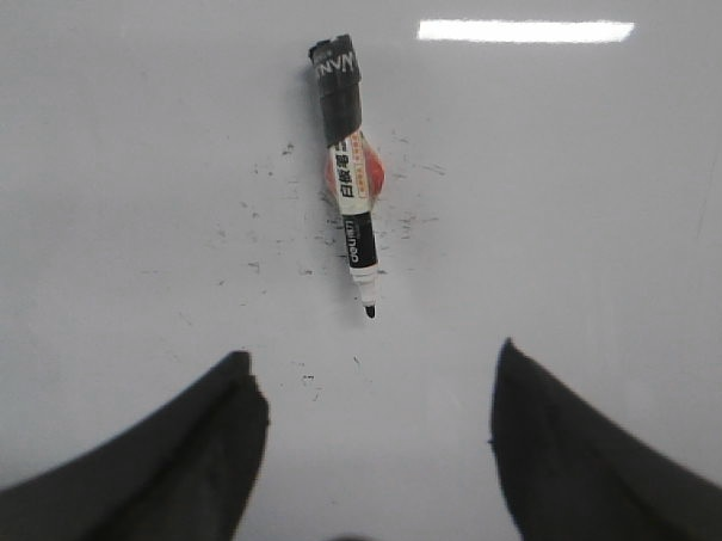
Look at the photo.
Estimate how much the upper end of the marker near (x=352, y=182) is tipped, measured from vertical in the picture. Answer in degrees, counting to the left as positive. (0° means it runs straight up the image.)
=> 8
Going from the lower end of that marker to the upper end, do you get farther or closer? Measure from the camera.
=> Closer
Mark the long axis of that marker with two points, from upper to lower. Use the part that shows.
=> (x=331, y=36) and (x=371, y=317)
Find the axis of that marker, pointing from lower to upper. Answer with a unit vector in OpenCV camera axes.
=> (-0.13, -0.92, -0.37)
